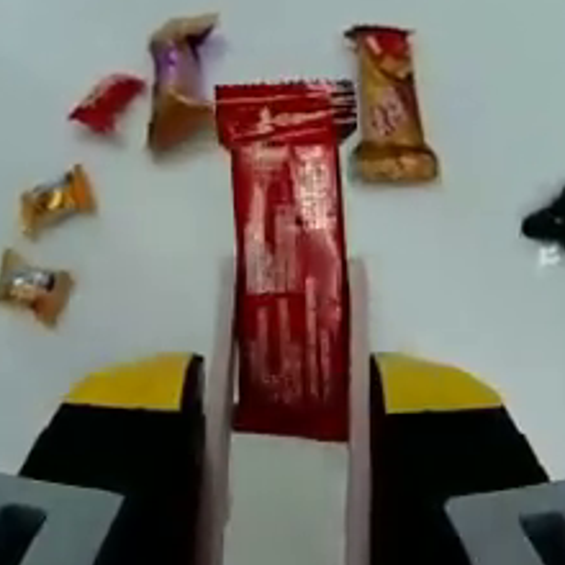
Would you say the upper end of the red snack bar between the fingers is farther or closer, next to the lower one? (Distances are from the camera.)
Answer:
Farther.
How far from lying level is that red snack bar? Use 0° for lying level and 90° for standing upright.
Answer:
10 degrees.
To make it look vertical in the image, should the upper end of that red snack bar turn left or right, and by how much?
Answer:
Turn it 4 degrees right.
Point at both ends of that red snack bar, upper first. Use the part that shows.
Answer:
(279,83) and (301,443)
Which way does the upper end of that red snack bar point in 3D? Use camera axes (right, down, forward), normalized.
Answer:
[-0.06, -0.99, 0.13]
